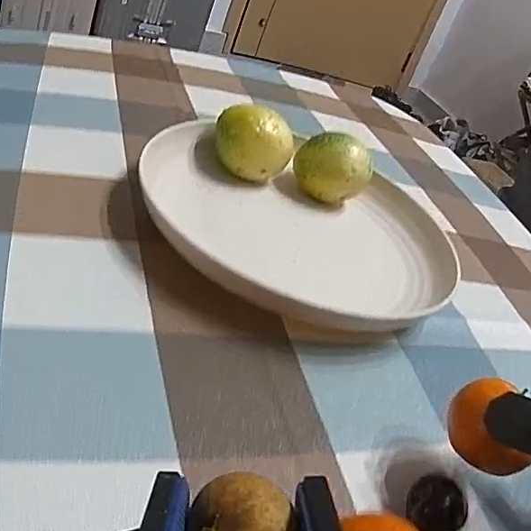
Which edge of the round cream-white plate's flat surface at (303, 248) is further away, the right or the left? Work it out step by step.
Normal (right, down, forward): x=0.33, y=-0.75, z=-0.57
Result: Right.
